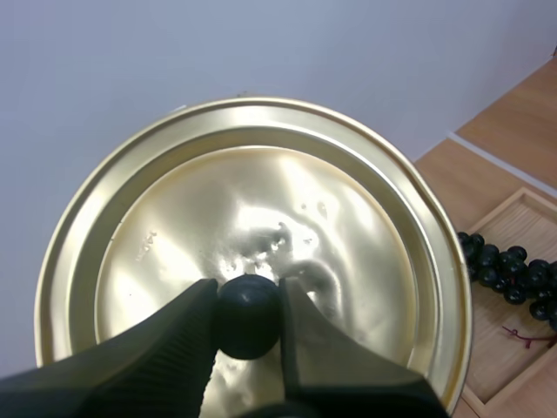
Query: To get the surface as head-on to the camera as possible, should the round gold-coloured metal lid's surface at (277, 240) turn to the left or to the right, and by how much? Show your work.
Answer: Normal (right, down, forward): [-0.04, -0.13, -0.99]
Result: Turn it right by 3 deg
